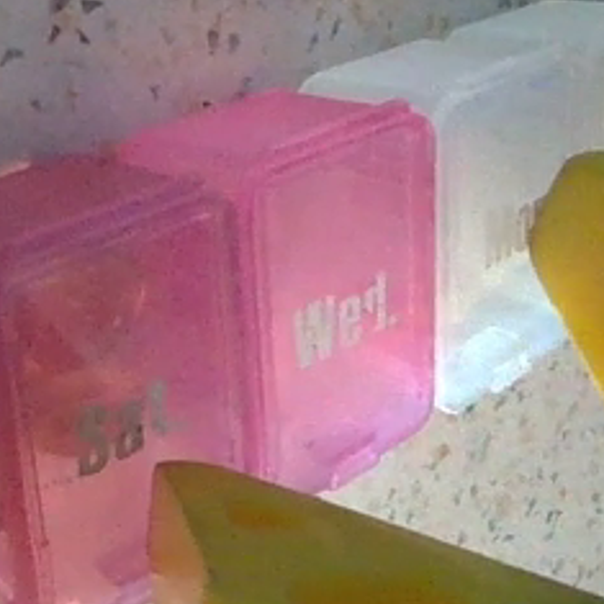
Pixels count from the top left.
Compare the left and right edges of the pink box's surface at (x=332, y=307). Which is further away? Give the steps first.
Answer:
Normal (right, down, forward): (0.73, 0.28, -0.62)
Result: Right
